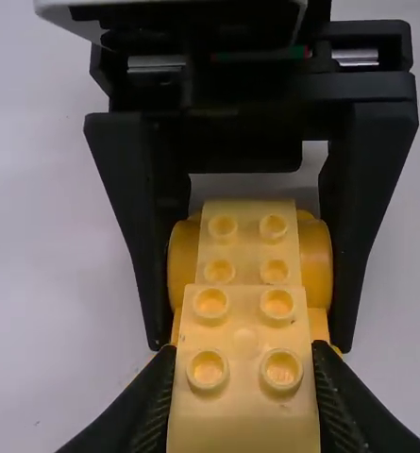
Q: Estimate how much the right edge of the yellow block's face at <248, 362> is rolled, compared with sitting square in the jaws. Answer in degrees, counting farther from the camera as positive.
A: 0
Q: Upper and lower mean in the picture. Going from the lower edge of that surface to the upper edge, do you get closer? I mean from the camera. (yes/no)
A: No
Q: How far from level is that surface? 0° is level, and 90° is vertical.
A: 11 degrees
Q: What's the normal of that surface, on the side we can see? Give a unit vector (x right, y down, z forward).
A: [-0.07, -0.73, -0.68]
